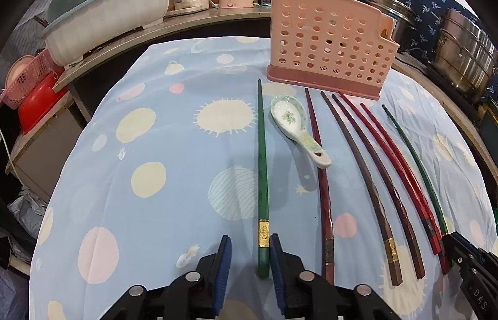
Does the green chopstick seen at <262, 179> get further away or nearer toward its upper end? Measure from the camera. Further away.
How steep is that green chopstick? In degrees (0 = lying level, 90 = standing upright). 1 degree.
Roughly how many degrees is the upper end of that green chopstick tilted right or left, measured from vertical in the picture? 1 degree left.
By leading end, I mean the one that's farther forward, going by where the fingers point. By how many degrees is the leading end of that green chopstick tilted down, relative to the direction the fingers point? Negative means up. -44
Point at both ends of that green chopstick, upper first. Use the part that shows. <259, 79> and <264, 278>
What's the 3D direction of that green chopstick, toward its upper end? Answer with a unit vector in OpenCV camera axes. x=0.02, y=-0.76, z=0.65
